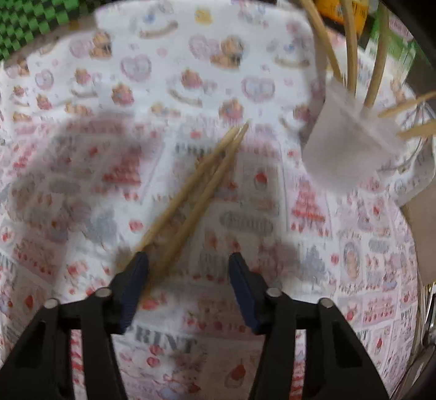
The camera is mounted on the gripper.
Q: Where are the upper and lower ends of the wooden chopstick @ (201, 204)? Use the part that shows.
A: (249, 121) and (151, 285)
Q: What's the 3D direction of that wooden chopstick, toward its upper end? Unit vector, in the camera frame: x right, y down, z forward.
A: [0.42, -0.75, 0.51]
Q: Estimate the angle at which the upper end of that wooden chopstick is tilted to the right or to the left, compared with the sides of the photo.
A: 31° right
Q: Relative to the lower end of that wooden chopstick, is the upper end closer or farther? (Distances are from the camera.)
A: farther
